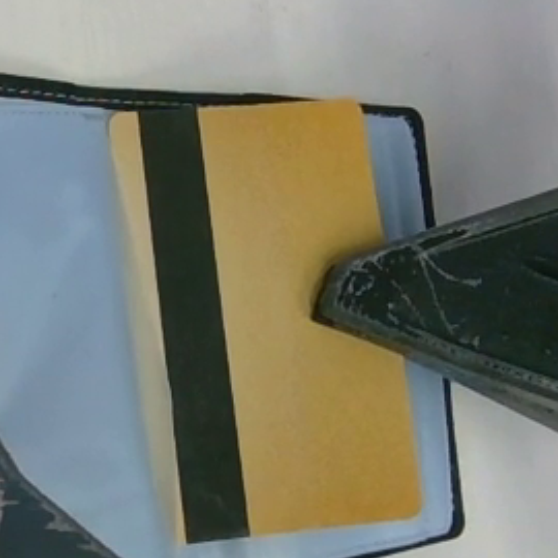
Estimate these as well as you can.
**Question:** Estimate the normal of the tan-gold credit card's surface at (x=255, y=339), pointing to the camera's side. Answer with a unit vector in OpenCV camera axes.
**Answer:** [0.55, -0.10, -0.83]

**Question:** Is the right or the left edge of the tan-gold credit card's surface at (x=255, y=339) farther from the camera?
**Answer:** the right edge

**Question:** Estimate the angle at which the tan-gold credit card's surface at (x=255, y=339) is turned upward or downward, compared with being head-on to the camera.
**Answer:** 3 deg upward

